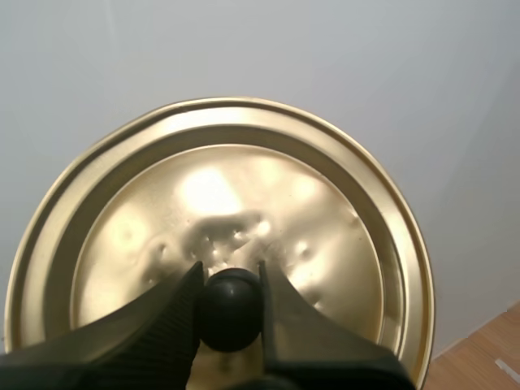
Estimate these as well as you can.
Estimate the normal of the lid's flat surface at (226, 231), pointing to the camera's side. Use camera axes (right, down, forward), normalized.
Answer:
x=0.03, y=-0.10, z=-0.99
